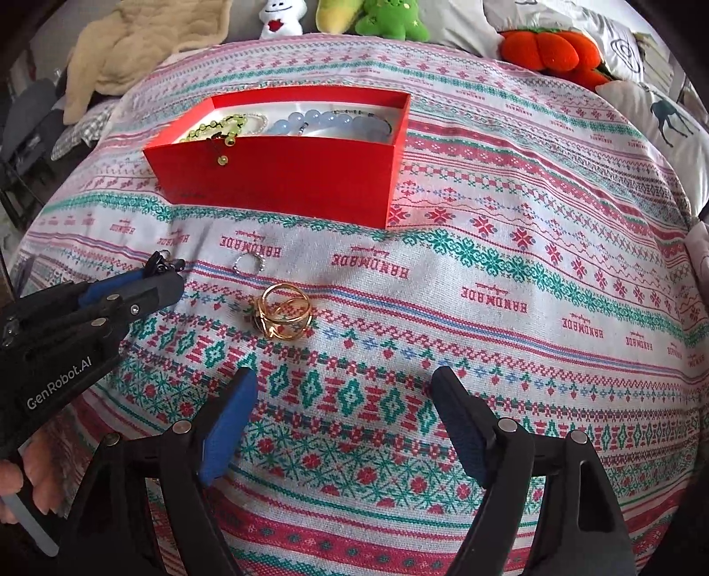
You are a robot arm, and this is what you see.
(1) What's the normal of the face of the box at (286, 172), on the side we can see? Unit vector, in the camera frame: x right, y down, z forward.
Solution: (-0.25, 0.81, -0.53)
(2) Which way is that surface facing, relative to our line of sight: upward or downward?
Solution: Downward
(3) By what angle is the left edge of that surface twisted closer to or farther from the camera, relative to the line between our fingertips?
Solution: Farther from the camera by 15°
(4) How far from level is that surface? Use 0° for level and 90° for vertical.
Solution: 84°
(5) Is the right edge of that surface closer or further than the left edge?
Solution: Closer
